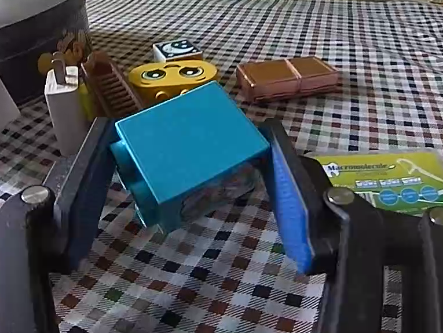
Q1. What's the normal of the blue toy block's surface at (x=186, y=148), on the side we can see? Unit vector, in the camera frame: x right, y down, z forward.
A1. (0.09, -0.47, -0.88)

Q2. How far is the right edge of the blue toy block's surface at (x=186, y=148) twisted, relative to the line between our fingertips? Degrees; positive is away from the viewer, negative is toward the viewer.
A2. 0

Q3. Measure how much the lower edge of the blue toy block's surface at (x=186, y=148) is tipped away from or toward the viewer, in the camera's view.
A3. 31 deg toward the viewer

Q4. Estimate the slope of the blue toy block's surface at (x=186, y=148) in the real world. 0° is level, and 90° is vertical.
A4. 22 deg

